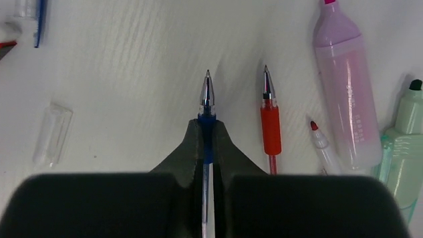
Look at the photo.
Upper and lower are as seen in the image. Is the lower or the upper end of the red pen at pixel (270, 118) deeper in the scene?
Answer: Lower.
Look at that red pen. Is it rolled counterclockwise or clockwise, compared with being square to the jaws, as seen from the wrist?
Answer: CCW.
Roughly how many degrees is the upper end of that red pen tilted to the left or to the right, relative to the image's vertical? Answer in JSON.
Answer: {"direction": "left", "degrees": 4}
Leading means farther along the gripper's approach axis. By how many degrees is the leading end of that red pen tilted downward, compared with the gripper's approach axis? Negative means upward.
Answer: -55
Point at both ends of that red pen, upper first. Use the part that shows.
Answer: (266, 65) and (274, 174)
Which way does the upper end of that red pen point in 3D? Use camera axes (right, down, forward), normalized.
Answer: [-0.13, -0.93, -0.34]
